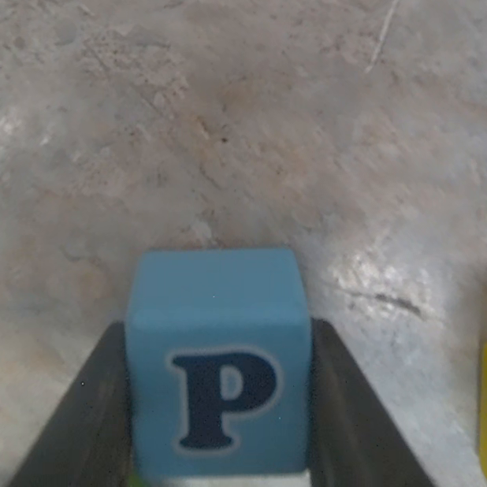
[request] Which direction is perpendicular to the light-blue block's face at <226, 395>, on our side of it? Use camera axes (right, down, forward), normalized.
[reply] (0.05, 0.44, -0.90)
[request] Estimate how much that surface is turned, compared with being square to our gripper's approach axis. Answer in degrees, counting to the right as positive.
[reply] 1
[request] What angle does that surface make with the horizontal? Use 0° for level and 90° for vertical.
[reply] 8 degrees
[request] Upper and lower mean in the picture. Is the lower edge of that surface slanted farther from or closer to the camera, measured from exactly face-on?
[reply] farther from the camera
